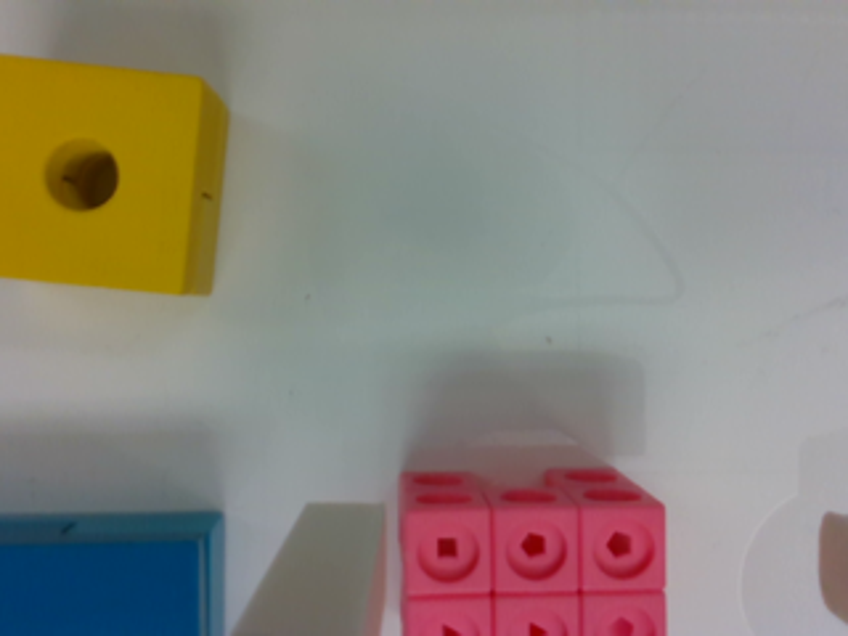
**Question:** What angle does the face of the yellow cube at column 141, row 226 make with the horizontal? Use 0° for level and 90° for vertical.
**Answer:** 0°

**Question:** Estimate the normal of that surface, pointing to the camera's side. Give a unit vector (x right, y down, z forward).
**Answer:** x=0.04, y=0.01, z=-1.00

